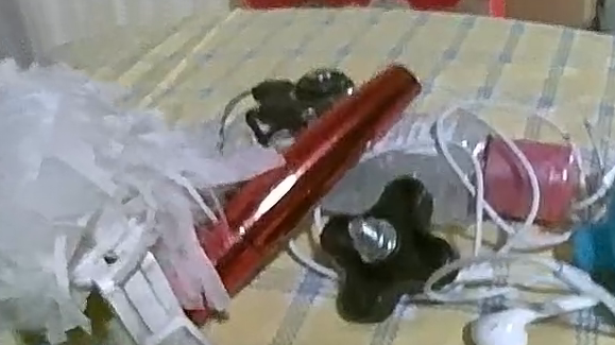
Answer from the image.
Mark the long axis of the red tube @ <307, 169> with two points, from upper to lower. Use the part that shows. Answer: <409, 69> and <211, 275>
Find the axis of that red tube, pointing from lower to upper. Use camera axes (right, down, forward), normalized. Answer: (0.67, -0.71, 0.24)
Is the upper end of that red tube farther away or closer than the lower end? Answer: Farther away.
